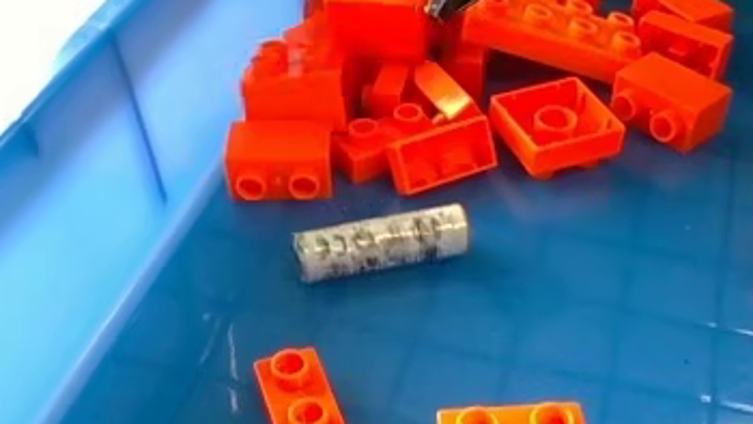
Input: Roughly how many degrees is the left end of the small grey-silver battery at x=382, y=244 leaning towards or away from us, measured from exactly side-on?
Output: 7° towards
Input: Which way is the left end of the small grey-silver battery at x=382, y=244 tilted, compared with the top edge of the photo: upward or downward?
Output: Down
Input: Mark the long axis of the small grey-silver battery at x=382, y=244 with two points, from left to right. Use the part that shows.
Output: x=297, y=262 and x=468, y=227
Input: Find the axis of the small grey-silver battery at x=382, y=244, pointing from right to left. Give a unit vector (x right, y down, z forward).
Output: [-0.97, 0.19, -0.13]
